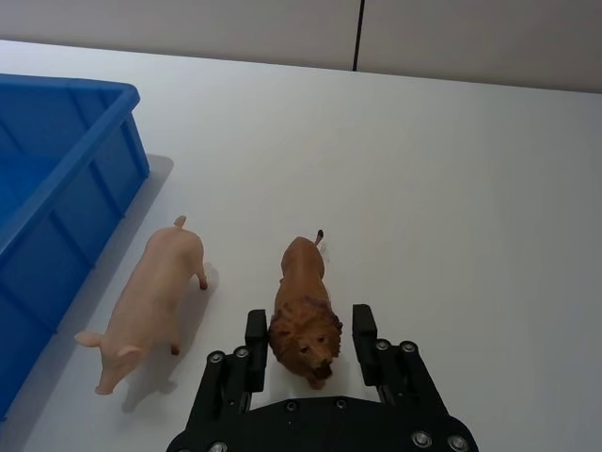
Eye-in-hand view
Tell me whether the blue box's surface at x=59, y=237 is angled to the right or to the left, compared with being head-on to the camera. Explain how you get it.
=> Normal (right, down, forward): [0.99, 0.14, 0.01]
Result: right
